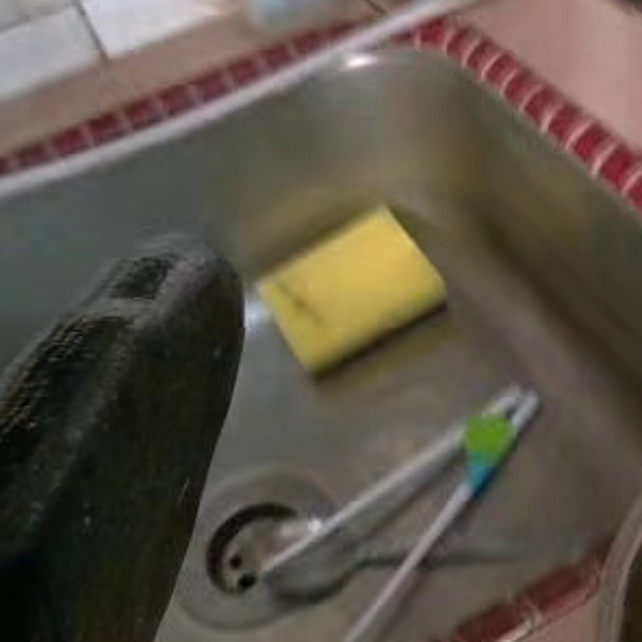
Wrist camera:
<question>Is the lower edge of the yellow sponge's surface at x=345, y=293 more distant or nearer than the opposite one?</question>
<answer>nearer</answer>
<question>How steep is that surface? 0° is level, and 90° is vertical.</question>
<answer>20 degrees</answer>
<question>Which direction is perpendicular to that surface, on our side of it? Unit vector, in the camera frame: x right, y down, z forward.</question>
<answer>(-0.20, -0.40, -0.89)</answer>
